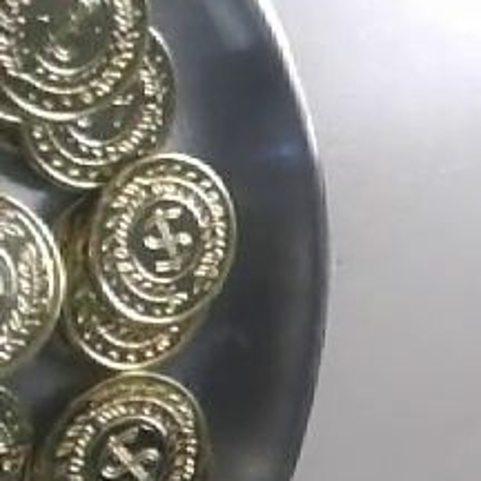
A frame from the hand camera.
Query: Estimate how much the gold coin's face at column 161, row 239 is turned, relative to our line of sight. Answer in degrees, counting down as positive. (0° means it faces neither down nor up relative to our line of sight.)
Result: 5
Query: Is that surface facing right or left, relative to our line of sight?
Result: right
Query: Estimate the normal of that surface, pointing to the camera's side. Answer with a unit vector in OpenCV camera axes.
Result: (0.66, 0.07, -0.75)
